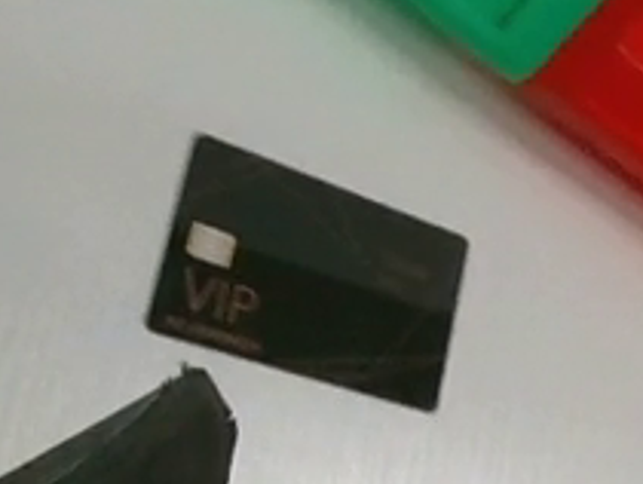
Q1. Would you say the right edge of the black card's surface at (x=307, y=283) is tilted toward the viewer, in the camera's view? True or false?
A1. false

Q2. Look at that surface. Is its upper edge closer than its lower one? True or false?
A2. false

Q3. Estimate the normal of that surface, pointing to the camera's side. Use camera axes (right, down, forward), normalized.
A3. x=0.44, y=-0.17, z=-0.88

